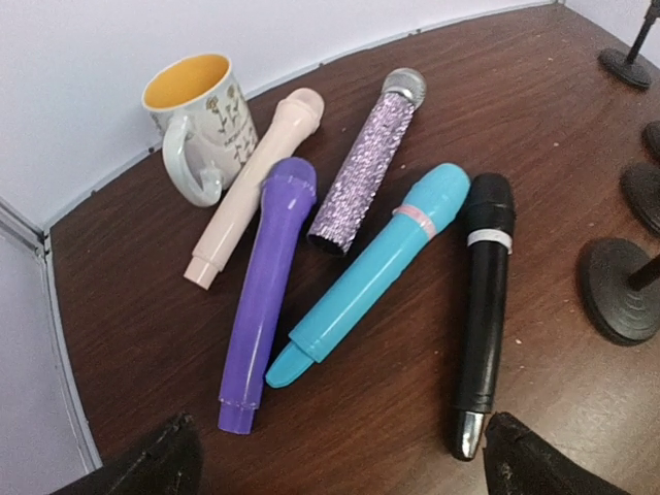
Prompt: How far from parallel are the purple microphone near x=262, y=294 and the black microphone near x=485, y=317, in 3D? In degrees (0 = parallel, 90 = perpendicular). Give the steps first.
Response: Ends: lower x=233, y=433; upper x=297, y=158
Axis, upper to lower (right, down, forward): [-0.17, 0.91, -0.39]
Other ends: upper x=489, y=173; lower x=465, y=460
Other axis, lower to upper: [0.22, -0.90, 0.39]
Result: 3°

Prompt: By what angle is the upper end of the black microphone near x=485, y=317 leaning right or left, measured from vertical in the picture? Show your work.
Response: Ends: upper x=489, y=173; lower x=465, y=460
Result: Right by 5°

